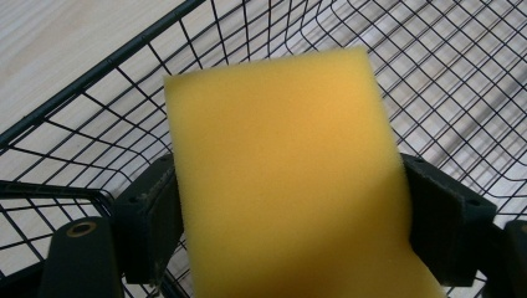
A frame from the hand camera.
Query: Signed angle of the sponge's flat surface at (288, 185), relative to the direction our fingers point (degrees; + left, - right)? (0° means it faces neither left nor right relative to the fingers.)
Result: -4
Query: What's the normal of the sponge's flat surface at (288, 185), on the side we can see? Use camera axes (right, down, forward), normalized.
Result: [0.06, -0.19, -0.98]
